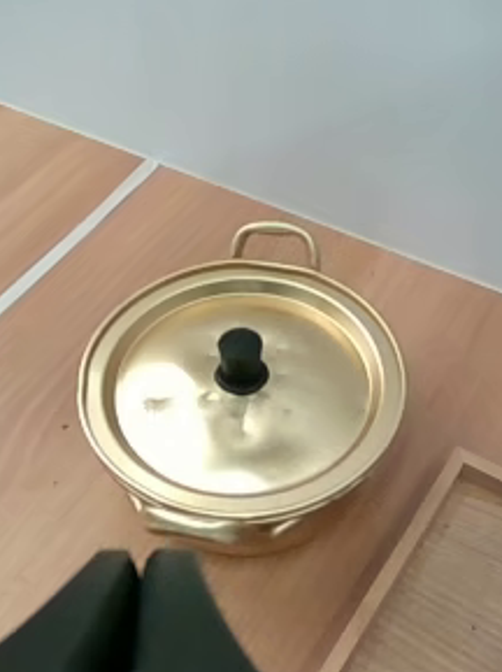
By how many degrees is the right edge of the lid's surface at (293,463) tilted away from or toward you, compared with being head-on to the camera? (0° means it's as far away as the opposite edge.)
1 degree toward me.

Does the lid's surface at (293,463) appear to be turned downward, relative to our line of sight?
No.

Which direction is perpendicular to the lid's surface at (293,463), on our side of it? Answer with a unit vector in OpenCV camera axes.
[-0.05, -0.68, -0.73]

